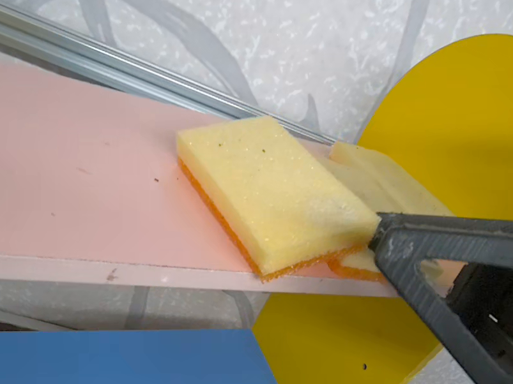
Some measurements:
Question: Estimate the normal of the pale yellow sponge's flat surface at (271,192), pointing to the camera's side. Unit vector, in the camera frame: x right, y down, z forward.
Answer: (0.22, -0.79, -0.57)

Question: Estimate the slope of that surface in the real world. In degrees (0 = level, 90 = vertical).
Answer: 16 degrees

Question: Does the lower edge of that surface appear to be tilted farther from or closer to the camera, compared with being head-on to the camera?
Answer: Closer

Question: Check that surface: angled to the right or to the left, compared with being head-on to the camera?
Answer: Right

